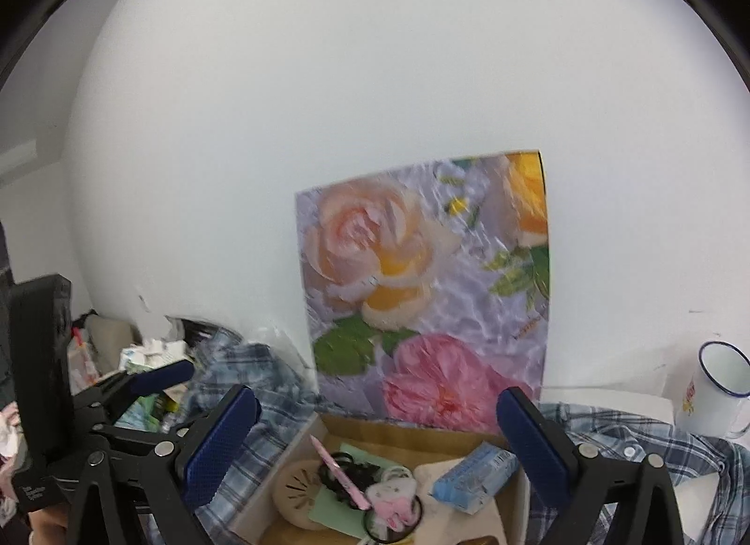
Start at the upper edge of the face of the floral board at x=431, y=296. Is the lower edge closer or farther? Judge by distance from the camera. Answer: farther
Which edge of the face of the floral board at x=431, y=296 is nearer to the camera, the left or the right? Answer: the right edge
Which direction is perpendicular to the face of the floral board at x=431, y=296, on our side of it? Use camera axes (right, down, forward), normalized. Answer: [-0.49, 0.11, -0.87]
